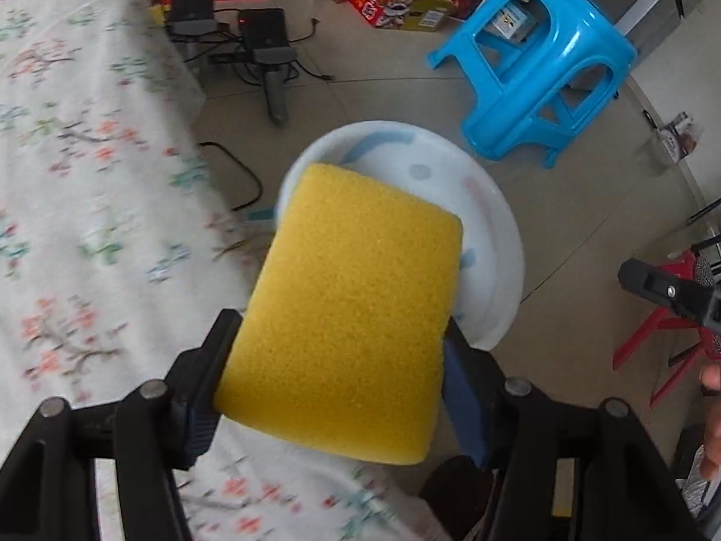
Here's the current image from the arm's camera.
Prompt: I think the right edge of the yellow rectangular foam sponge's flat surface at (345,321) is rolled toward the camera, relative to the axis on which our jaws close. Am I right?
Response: no

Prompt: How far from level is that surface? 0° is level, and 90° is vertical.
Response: 11 degrees

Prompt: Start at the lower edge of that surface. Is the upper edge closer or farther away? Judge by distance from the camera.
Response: farther away

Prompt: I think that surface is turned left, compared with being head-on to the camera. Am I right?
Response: no

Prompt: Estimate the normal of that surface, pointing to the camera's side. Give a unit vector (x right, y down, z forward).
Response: x=0.24, y=-0.40, z=-0.89

